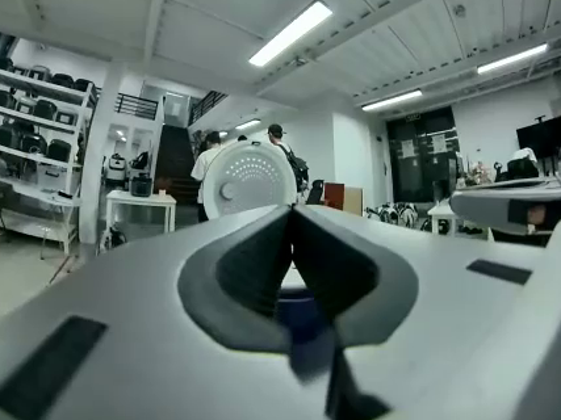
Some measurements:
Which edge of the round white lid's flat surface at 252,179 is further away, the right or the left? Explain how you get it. Normal (right, down, forward): [0.57, 0.12, -0.81]
Result: Right
